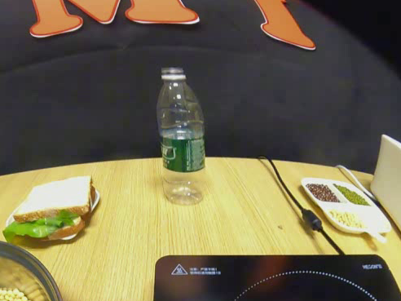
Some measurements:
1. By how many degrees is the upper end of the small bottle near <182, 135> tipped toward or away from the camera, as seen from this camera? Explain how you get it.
Ends: upper <173, 68>; lower <183, 204>
Axis, lower to upper (right, down, forward): [0.03, -0.98, -0.18]
Result: 7° toward
